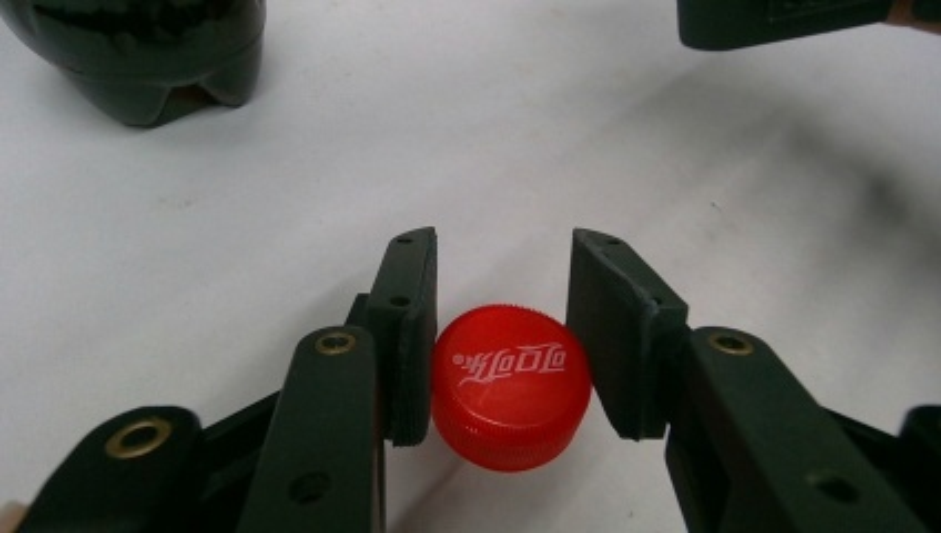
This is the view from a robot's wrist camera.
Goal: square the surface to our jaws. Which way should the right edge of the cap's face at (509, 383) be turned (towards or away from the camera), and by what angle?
Turn it 3 deg towards the camera

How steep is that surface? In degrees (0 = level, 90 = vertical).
17 deg

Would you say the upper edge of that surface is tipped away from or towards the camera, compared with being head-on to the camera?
Away from the camera

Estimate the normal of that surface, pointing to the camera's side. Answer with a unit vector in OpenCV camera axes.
[0.05, -0.68, -0.73]

